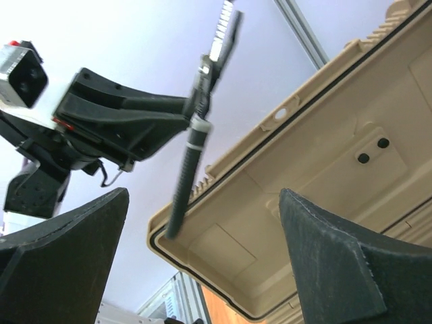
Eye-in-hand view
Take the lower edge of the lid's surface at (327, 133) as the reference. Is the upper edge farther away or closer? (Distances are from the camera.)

closer

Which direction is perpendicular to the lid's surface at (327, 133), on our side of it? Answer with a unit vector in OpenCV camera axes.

x=0.02, y=0.41, z=-0.91

